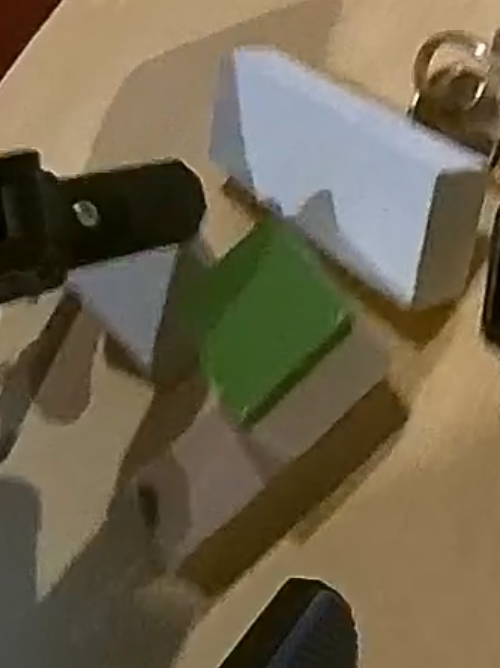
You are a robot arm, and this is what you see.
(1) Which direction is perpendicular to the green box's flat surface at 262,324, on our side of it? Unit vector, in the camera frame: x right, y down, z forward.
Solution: x=-0.59, y=-0.45, z=-0.66
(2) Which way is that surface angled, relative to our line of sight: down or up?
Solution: Up
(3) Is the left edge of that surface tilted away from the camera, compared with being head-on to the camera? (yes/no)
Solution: Yes
